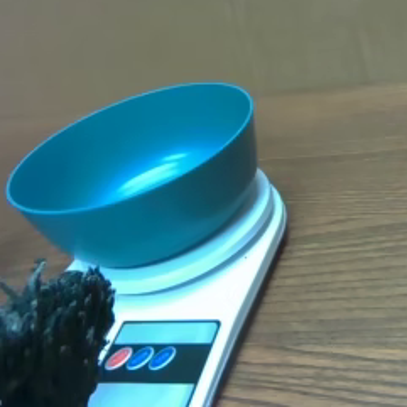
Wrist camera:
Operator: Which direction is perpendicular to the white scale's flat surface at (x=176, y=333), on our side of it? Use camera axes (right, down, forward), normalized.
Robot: [-0.35, -0.74, -0.58]
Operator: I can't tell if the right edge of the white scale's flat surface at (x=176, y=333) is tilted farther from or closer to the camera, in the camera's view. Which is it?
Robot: Closer to the camera
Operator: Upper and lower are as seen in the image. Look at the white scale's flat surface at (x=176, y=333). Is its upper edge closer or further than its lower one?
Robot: Further
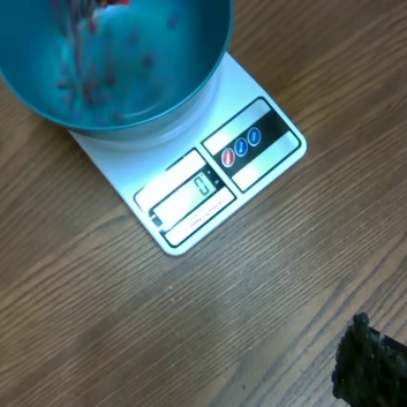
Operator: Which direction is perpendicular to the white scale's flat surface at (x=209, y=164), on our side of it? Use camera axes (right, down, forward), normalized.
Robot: [0.10, -0.13, -0.99]
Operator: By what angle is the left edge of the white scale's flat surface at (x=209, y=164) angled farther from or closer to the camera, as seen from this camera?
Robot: 7° closer to the camera
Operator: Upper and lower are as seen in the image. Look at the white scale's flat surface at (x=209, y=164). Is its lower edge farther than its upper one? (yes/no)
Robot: No
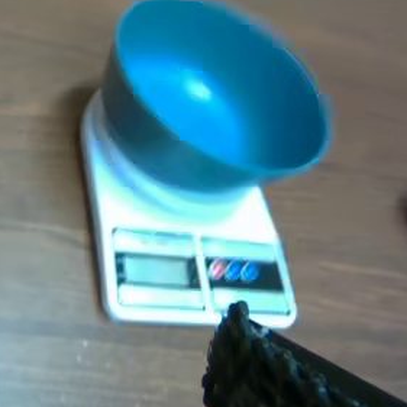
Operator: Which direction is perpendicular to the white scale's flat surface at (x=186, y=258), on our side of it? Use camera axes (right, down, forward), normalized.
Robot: [0.58, -0.38, -0.72]
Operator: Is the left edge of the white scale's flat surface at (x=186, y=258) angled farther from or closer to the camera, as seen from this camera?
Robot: Closer to the camera
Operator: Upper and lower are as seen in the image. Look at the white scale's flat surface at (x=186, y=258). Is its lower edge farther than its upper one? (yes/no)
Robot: No
